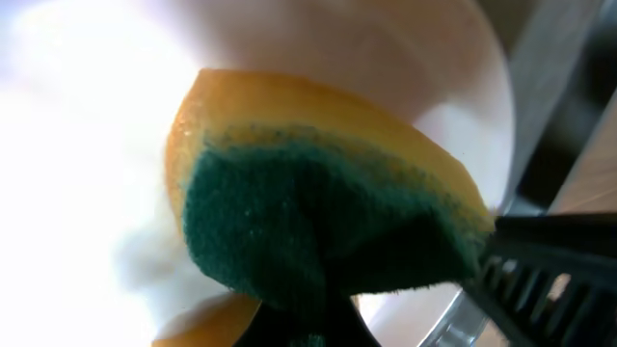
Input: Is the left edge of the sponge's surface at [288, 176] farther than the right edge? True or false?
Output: false
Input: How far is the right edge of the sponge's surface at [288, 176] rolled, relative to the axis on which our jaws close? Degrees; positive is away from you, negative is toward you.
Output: 13
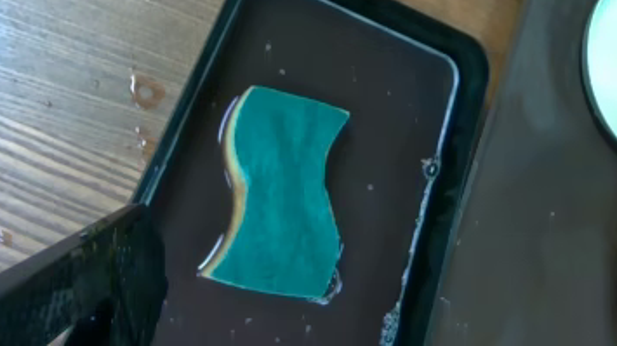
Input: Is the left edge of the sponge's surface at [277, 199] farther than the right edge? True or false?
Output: false
